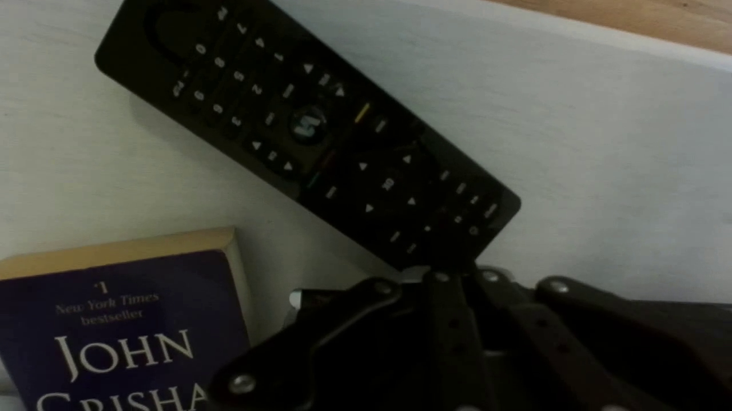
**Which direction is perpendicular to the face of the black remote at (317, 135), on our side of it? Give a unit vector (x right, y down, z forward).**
x=0.05, y=0.30, z=-0.95

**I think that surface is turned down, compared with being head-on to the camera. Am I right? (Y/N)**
Y

